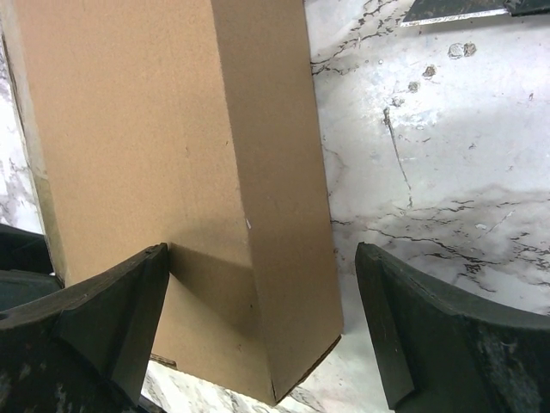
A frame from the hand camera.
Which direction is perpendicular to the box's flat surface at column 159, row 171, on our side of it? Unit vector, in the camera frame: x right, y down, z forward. [-0.57, 0.16, -0.81]
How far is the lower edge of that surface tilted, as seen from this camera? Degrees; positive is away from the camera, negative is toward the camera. 9
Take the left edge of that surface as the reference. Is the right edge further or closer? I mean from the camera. Closer.
